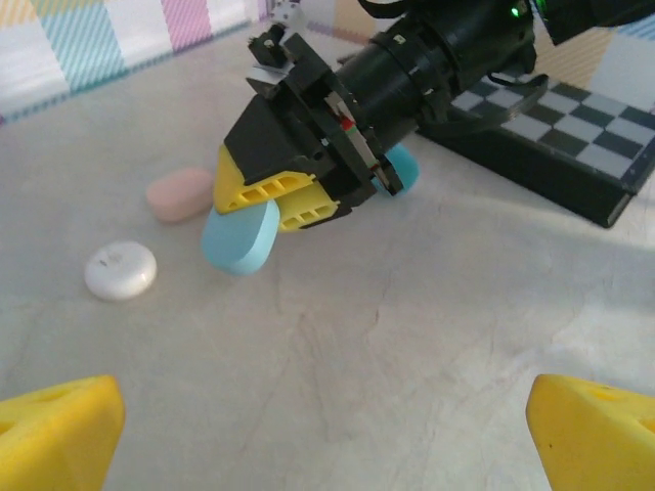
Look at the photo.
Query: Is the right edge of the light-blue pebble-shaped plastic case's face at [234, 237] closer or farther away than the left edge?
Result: closer
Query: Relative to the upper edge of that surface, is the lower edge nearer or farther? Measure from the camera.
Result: nearer
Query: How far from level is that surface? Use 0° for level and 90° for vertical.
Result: 32°
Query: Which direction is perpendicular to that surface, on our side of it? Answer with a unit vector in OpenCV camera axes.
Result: x=-0.34, y=-0.33, z=-0.88
